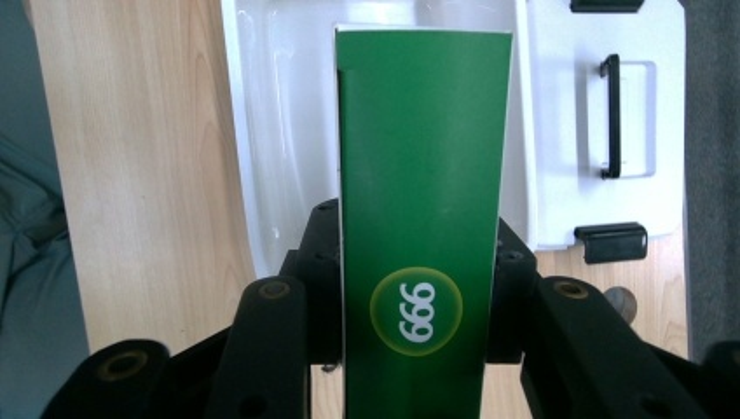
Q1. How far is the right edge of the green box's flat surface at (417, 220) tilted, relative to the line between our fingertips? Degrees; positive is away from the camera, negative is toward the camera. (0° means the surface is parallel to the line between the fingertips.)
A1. 0

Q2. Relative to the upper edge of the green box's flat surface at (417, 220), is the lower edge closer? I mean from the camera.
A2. No

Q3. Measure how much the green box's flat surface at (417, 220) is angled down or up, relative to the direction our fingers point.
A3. 4 degrees up

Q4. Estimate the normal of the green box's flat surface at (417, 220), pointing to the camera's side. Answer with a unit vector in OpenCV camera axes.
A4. x=0.01, y=0.23, z=-0.97

